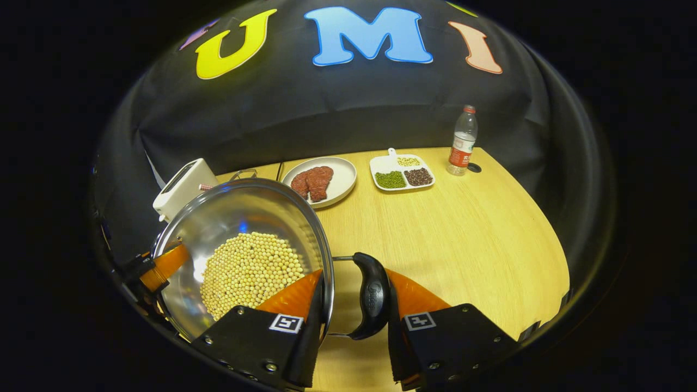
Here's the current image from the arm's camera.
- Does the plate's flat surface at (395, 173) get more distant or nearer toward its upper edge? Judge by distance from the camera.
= more distant
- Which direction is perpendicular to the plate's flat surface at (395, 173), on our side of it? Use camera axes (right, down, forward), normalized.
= [-0.15, -0.67, -0.72]
